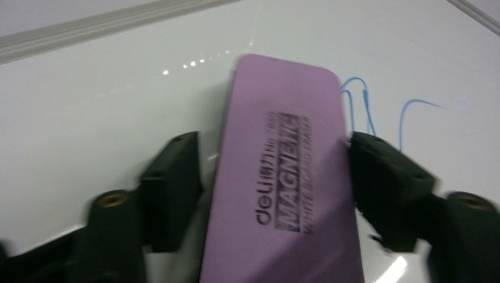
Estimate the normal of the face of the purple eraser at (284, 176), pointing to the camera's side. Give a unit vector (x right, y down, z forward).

x=0.14, y=-0.45, z=-0.88

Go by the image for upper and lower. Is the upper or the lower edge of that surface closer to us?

the lower edge

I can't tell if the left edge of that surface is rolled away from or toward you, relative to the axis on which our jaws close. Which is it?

toward me

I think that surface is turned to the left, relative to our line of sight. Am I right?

no

